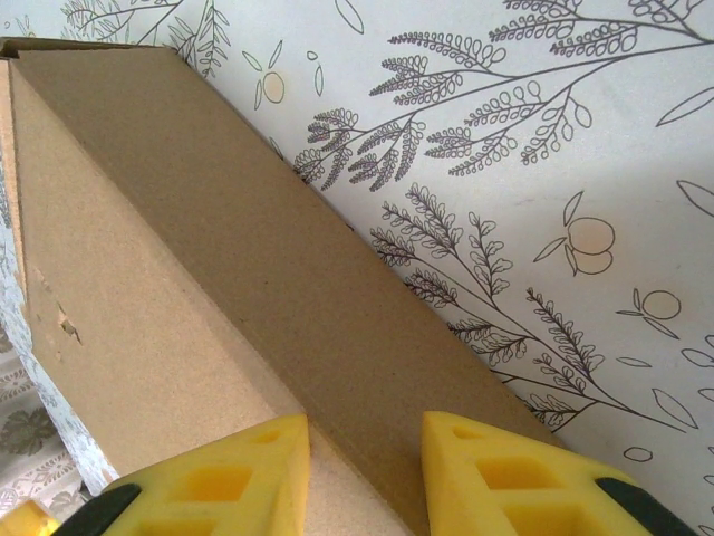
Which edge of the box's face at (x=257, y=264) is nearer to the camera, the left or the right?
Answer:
the left edge
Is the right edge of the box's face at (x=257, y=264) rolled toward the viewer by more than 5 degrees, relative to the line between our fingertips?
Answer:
no
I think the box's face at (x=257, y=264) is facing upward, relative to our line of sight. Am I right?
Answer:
yes
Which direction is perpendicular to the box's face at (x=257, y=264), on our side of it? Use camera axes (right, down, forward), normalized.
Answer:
(0.42, -0.61, -0.67)
